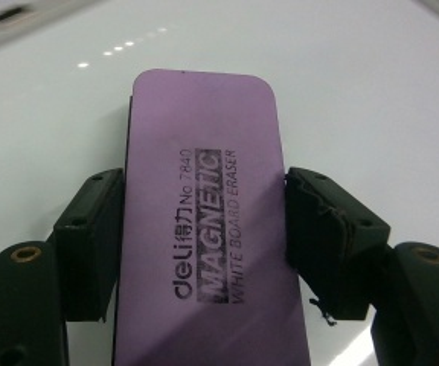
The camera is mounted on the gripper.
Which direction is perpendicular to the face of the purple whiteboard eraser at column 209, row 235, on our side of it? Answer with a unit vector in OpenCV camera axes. [0.22, -0.40, -0.89]
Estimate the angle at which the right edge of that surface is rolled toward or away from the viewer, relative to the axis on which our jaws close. 5 deg away from the viewer
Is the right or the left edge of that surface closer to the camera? the left edge
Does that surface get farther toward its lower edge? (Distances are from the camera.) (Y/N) N
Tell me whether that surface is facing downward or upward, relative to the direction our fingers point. upward
